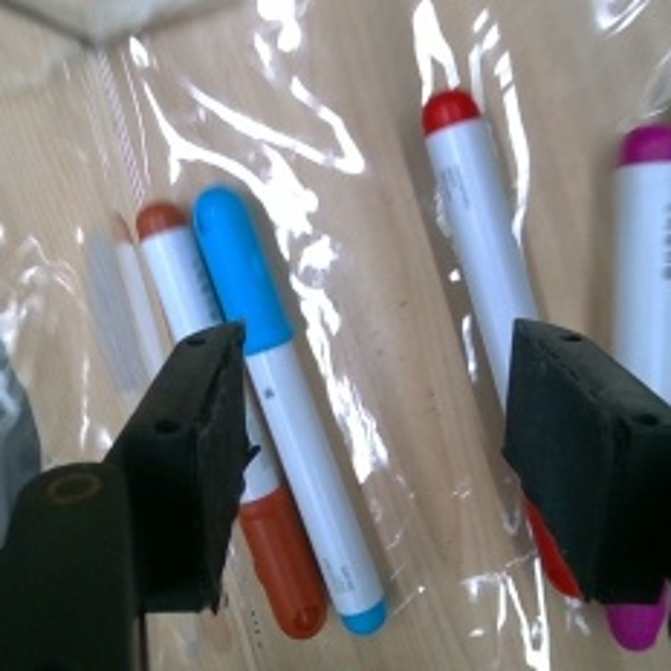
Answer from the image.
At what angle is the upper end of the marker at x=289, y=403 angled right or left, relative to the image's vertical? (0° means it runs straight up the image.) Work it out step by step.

Ends: upper x=212, y=188; lower x=371, y=633
Result: left by 20 degrees

